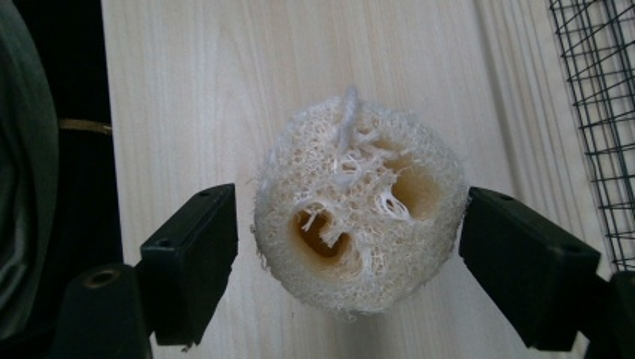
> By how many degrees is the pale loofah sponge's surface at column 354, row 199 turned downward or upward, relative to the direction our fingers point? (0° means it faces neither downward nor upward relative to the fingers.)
18 degrees up
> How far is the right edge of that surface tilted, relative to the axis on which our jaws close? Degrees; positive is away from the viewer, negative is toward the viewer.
-2
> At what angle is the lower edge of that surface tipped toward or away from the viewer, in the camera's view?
3 degrees away
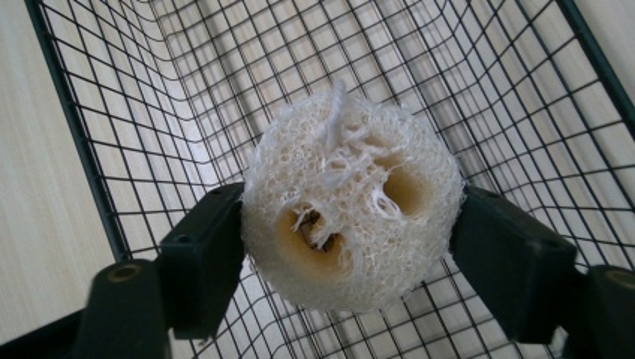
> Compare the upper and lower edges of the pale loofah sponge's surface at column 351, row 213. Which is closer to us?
Upper
